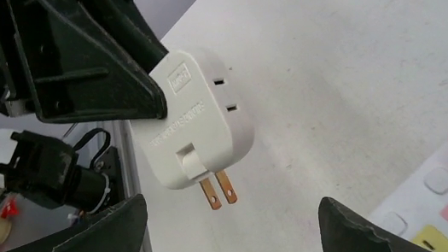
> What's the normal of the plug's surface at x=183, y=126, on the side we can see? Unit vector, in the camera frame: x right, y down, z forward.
[-0.62, 0.20, -0.76]
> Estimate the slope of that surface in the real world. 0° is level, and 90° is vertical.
40 degrees
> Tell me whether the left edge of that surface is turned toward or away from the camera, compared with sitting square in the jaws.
away
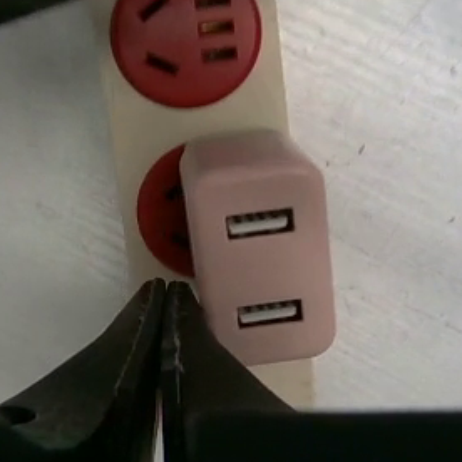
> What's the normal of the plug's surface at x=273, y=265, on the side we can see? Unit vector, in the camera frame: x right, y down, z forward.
[0.04, 0.24, -0.97]
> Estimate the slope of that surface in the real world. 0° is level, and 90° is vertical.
3 degrees
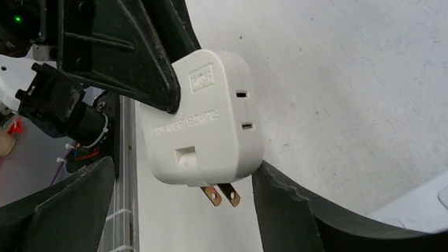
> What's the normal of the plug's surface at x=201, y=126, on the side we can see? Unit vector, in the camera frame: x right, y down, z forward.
[-0.66, 0.10, -0.75]
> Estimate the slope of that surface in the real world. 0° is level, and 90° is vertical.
35 degrees
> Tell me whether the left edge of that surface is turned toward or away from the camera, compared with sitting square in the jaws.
away
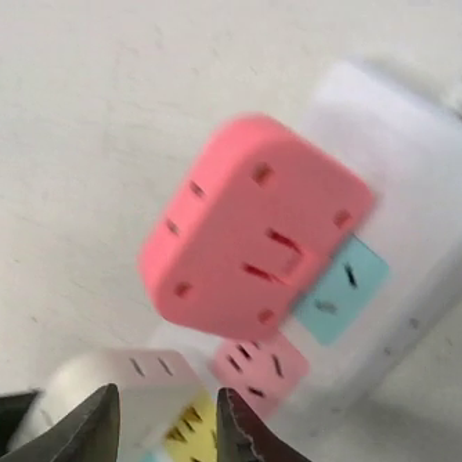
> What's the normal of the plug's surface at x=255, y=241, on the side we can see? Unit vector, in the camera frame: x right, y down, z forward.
[0.46, 0.48, -0.74]
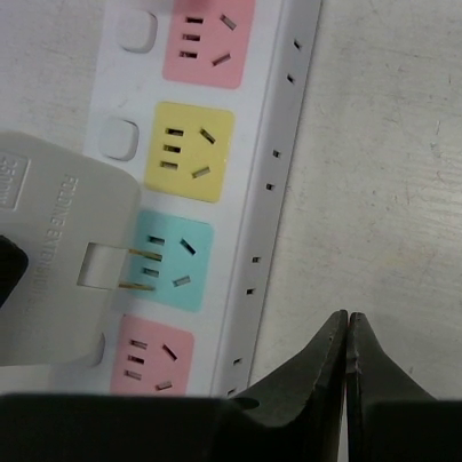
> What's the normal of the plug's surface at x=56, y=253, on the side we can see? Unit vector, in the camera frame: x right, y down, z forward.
[0.79, 0.15, -0.59]
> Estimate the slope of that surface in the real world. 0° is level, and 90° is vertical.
84 degrees
